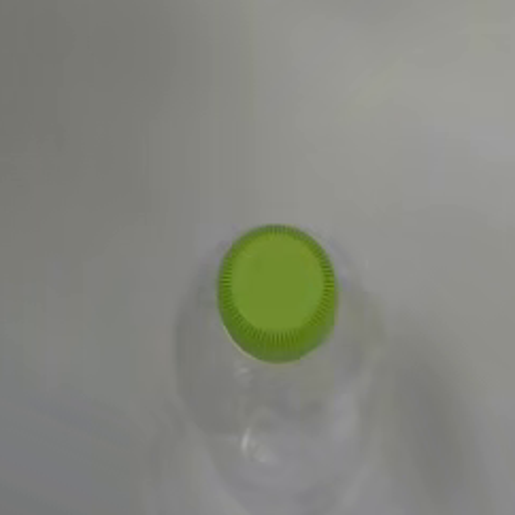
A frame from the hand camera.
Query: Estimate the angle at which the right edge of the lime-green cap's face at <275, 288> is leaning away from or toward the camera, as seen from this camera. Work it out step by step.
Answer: Normal (right, down, forward): (-0.05, -0.30, -0.95)
Result: Toward the camera by 2 degrees
